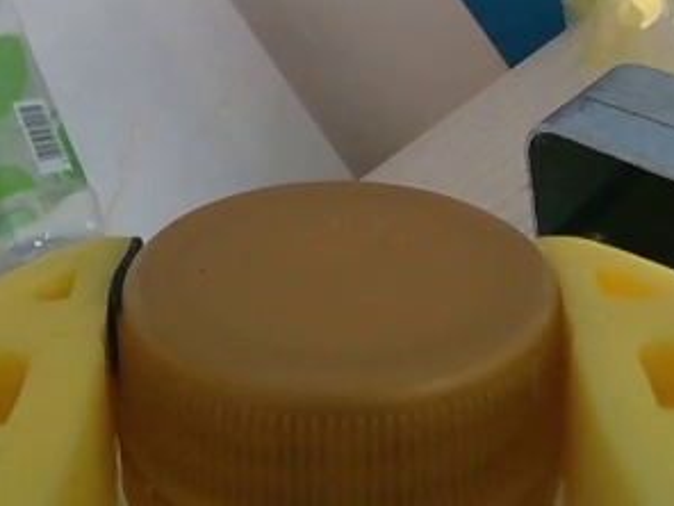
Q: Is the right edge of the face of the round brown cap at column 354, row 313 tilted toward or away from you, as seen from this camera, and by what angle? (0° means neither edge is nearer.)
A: away from me by 3 degrees
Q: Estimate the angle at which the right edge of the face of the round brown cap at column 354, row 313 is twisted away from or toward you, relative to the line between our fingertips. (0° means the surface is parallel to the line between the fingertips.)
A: away from me by 2 degrees
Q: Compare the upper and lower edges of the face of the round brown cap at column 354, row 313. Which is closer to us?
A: the lower edge
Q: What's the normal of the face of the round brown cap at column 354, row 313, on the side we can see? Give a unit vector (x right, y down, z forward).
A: [0.02, -0.84, -0.54]
